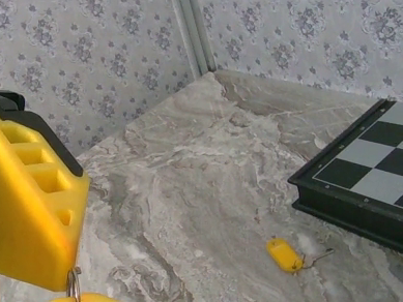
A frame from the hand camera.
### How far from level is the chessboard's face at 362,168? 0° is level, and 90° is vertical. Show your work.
Normal (right, down, forward): [-0.23, -0.79, -0.56]
Up: [-0.23, -0.79, -0.56]
Result: 0 deg

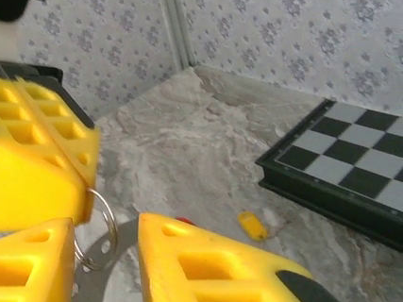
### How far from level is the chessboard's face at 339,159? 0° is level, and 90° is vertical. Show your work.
Normal (right, down, forward): [-0.17, -0.77, -0.61]
Up: [-0.16, -0.78, -0.61]
Result: 0 deg

